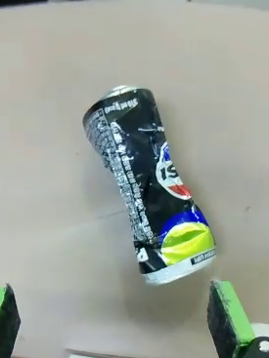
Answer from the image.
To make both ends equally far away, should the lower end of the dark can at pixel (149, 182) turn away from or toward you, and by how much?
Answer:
Turn it 5 deg away from me.
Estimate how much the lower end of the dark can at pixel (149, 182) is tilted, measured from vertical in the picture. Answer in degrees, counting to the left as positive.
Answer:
-22
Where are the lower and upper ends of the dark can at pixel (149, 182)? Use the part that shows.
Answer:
(184, 276) and (111, 89)
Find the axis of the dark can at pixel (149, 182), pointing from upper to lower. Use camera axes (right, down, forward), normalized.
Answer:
[0.36, 0.93, -0.11]
